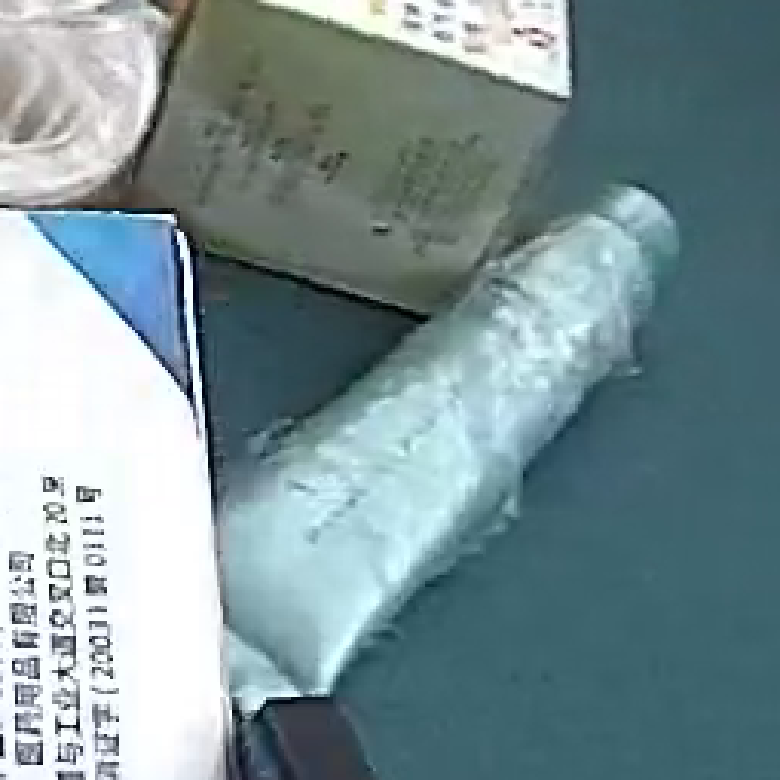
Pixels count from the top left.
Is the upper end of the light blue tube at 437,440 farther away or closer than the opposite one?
farther away
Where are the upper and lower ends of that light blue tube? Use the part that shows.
661,205 and 204,668
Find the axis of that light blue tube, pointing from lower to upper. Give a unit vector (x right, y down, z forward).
x=0.58, y=-0.55, z=0.61
